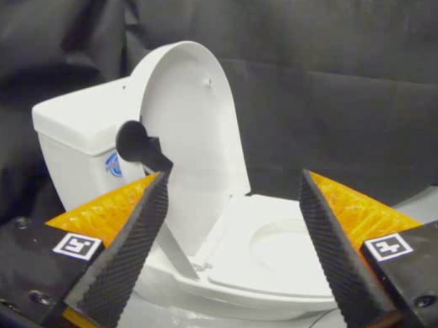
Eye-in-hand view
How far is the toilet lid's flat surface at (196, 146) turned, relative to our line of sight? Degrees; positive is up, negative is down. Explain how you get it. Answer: Normal (right, down, forward): (0.92, 0.05, -0.38)
Result: -5
